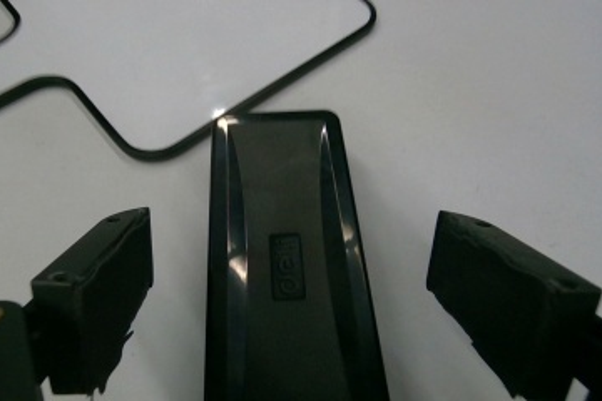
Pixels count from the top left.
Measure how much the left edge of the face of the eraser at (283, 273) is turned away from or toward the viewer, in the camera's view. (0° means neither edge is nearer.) 2° toward the viewer
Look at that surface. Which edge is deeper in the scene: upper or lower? the upper edge
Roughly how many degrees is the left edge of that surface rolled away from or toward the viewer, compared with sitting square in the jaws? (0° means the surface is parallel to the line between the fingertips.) 3° away from the viewer
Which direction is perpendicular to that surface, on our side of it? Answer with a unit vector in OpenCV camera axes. [0.08, -0.46, -0.88]
